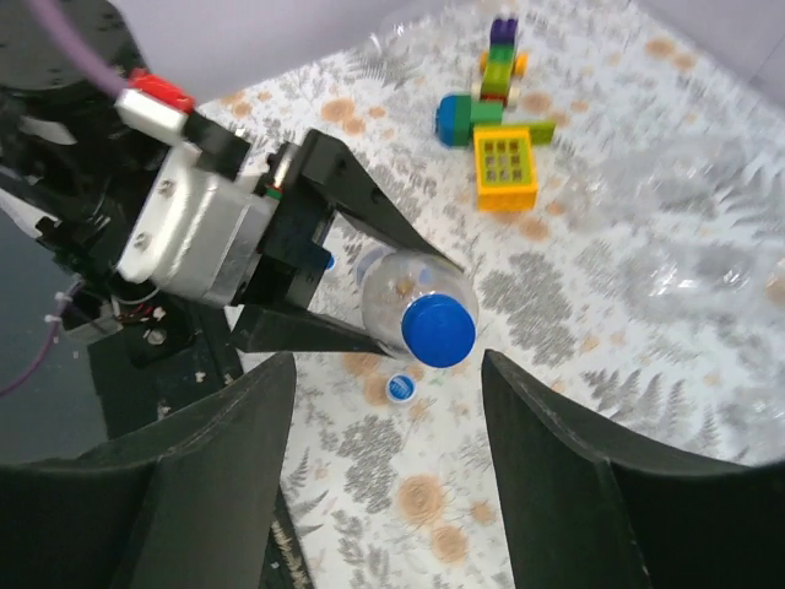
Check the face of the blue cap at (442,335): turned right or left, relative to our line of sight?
Right.
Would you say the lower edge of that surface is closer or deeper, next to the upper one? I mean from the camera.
Deeper.
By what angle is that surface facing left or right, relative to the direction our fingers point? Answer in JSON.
{"direction": "right", "degrees": 6}
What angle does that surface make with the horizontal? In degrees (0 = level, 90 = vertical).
39°.
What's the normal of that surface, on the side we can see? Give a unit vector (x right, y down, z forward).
(0.07, 0.17, -0.98)
